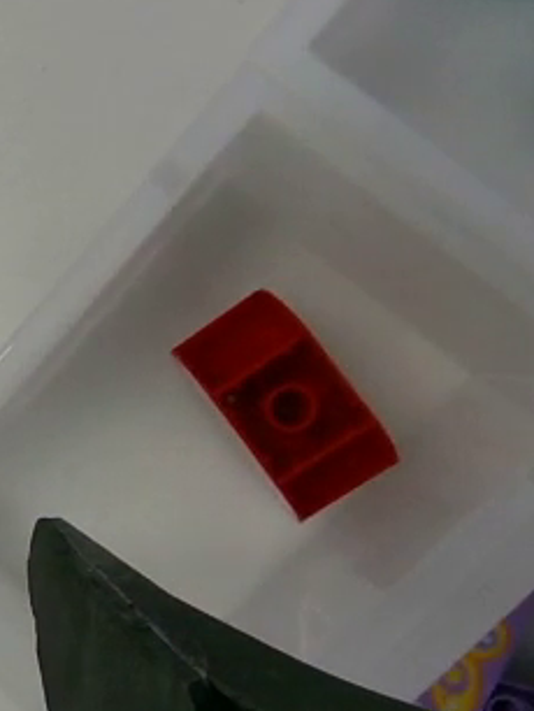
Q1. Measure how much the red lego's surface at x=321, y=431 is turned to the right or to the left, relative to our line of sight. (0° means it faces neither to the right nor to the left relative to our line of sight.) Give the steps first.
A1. Normal (right, down, forward): x=0.13, y=-0.01, z=-0.99
Result: To the right by 10°.

